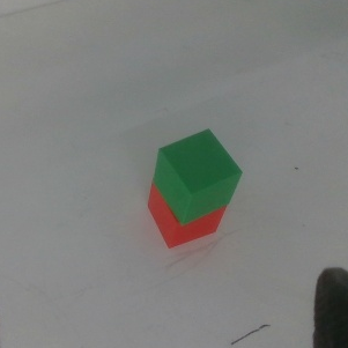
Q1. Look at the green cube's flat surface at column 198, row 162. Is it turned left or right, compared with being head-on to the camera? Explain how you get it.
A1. Normal (right, down, forward): x=0.10, y=-0.51, z=-0.85
Result: Right.

